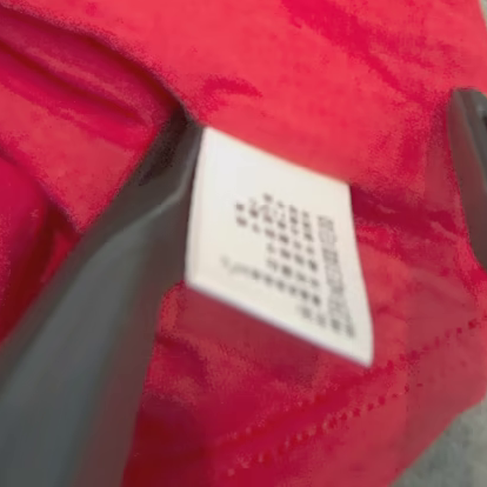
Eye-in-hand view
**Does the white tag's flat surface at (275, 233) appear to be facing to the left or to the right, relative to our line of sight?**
right

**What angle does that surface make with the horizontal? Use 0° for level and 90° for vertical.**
29 deg

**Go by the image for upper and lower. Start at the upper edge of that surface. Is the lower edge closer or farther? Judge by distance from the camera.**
closer

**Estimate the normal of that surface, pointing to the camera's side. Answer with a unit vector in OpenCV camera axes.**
x=0.42, y=-0.58, z=-0.70

